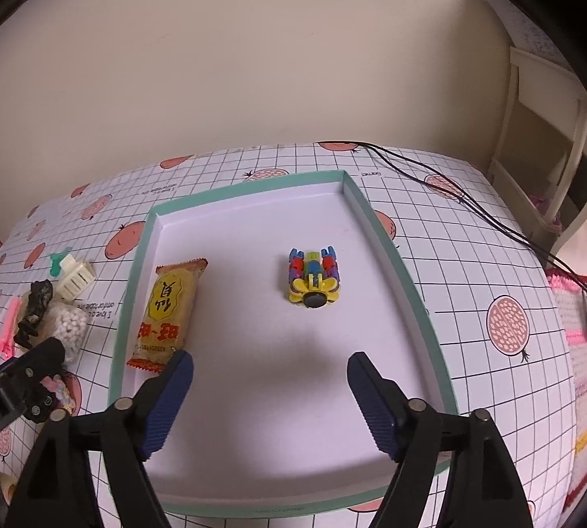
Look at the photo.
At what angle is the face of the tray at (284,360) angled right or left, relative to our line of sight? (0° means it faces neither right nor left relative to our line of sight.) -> 5° left
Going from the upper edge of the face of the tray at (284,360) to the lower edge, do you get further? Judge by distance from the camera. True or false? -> false
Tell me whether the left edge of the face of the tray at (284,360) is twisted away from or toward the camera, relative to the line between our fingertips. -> away
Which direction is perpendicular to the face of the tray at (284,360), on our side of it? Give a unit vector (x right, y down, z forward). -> x=-0.06, y=-0.63, z=-0.78
